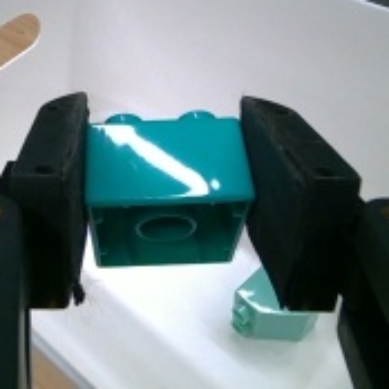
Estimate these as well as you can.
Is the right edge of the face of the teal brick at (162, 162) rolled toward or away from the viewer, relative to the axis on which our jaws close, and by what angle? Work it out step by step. Normal (right, down, forward): x=0.14, y=-0.48, z=-0.87
Line between the fingertips: x=0.99, y=-0.01, z=0.15
Result: Away by 1°.
